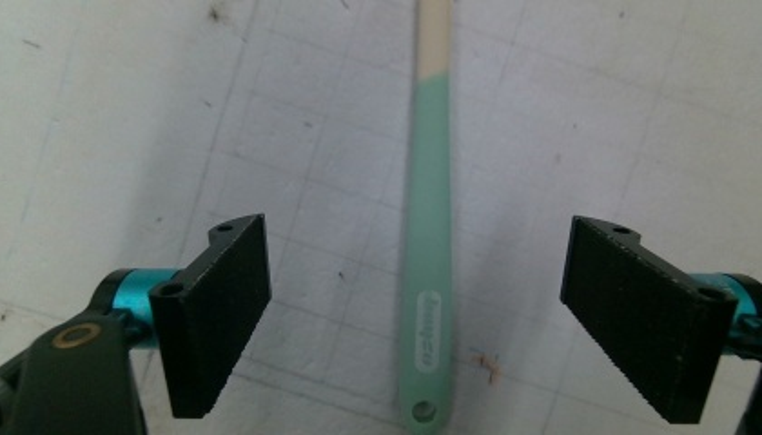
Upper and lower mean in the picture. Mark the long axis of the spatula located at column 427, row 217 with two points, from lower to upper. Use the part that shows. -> column 421, row 434 and column 432, row 0
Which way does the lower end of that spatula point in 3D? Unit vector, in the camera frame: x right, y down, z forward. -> [-0.03, 1.00, -0.02]
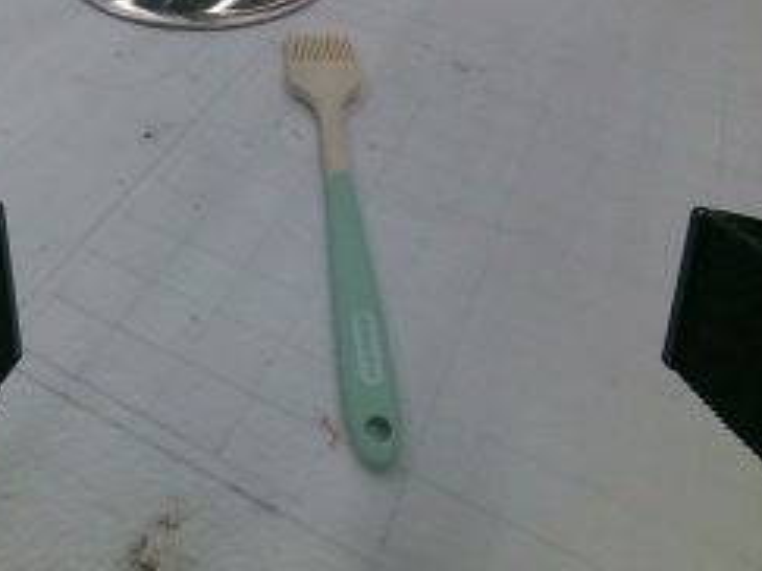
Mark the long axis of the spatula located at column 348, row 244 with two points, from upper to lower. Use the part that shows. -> column 319, row 31 and column 377, row 469
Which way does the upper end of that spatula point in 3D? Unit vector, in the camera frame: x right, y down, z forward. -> [-0.12, -0.80, 0.59]
